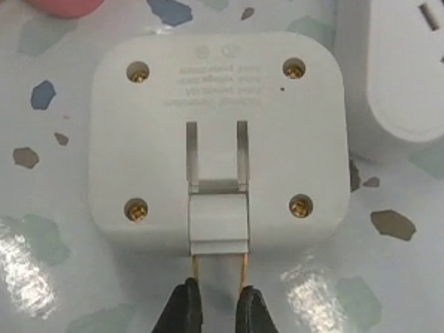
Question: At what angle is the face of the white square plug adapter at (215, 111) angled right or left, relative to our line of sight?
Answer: 2 degrees left

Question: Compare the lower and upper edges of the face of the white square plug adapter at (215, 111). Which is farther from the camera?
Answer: the upper edge

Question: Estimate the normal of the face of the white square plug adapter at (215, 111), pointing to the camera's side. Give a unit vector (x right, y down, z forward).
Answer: [-0.02, -0.29, -0.96]

